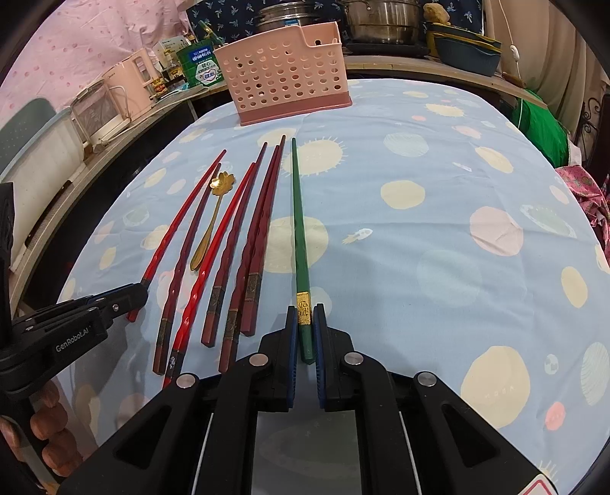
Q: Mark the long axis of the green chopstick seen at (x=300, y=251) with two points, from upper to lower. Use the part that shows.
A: (x=294, y=137) and (x=307, y=364)
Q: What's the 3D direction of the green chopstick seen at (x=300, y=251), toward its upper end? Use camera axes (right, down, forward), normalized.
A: [-0.06, -0.76, 0.65]
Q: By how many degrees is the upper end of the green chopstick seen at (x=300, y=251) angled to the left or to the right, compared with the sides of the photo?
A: 3 deg left.
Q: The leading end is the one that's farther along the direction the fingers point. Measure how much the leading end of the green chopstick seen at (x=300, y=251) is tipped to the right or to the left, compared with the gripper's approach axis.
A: 4 deg left.
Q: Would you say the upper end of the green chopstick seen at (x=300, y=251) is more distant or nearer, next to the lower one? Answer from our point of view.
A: More distant.
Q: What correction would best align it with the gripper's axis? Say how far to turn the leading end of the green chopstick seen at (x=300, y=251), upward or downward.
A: Turn it 37 deg down.
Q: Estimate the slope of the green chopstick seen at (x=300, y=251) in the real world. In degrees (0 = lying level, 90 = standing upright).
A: 1 deg.
